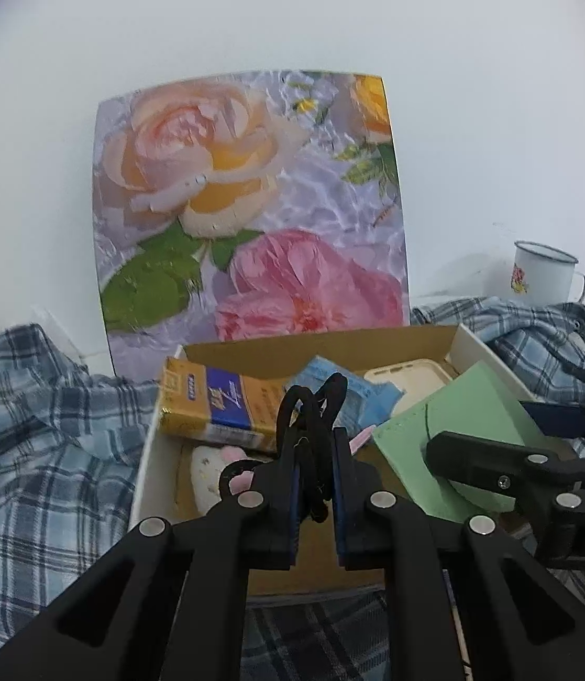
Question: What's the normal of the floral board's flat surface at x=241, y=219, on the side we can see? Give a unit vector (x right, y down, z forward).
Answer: x=0.14, y=0.20, z=-0.97

